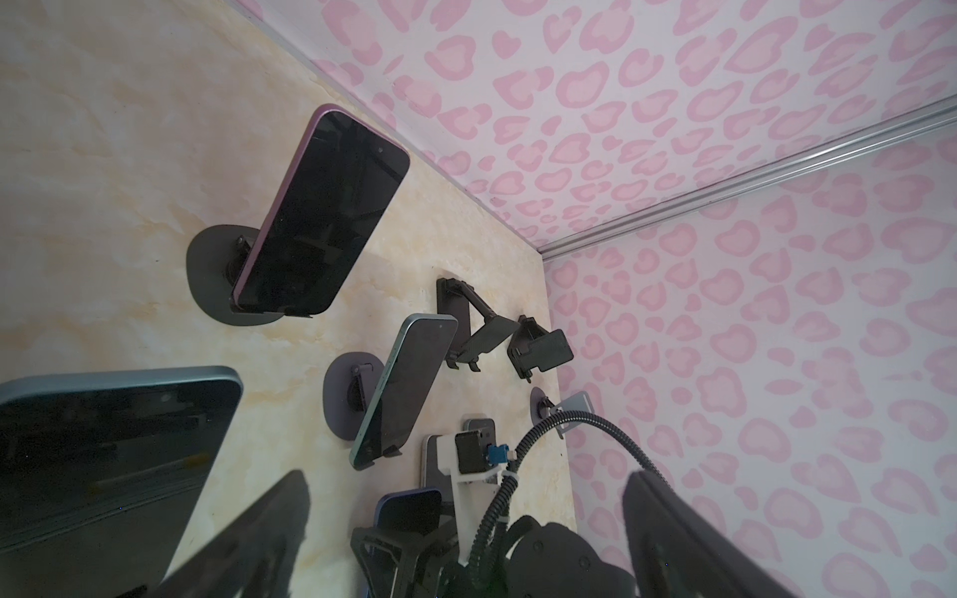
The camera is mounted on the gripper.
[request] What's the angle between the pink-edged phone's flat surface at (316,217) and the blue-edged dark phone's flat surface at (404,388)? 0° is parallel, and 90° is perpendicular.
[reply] 15°
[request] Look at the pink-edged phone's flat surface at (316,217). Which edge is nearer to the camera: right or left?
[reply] left
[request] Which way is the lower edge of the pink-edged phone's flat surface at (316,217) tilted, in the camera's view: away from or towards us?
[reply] away
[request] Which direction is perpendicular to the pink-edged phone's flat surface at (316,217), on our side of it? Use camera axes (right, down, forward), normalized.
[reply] (0.59, 0.67, -0.46)
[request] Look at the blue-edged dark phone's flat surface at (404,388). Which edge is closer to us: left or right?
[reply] left
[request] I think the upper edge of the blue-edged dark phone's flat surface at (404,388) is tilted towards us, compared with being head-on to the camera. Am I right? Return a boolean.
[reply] true
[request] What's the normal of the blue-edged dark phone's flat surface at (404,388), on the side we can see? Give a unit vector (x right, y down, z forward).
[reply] (0.74, 0.46, -0.50)
